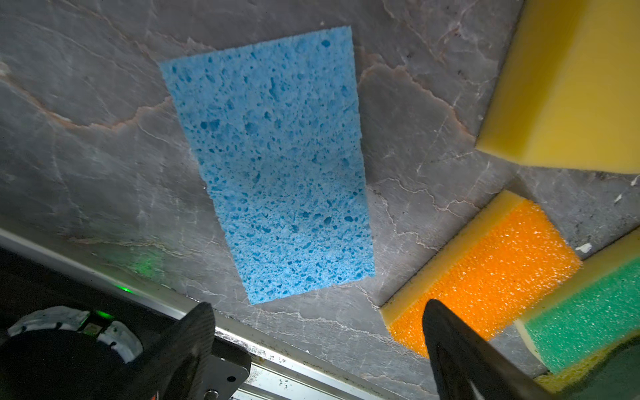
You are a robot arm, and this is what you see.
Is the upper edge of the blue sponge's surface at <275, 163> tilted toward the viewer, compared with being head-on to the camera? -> Yep.
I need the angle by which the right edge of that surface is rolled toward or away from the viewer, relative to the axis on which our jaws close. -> 6° away from the viewer.
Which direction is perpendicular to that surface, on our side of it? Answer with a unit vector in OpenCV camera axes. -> [0.12, 0.41, -0.91]
